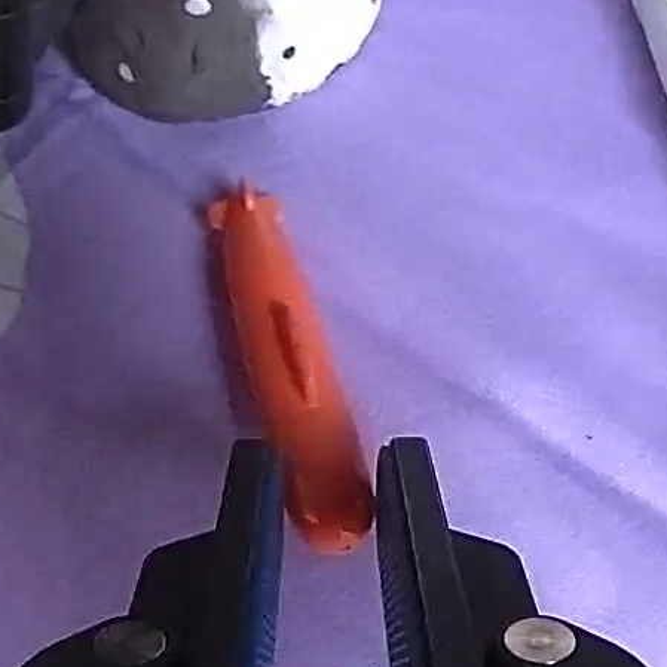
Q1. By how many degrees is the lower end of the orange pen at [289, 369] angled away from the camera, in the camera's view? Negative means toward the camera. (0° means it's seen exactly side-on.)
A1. -25

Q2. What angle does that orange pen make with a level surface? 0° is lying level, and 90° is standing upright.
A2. 1 degree

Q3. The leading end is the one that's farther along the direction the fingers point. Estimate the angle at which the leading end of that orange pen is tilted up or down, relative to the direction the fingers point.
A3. 42 degrees up

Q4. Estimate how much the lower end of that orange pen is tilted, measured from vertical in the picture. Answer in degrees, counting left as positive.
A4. -18

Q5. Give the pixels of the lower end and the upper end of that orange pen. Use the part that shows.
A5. [348, 550] and [232, 186]

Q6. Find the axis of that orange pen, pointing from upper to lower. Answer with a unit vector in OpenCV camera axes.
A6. [0.30, 0.86, -0.42]

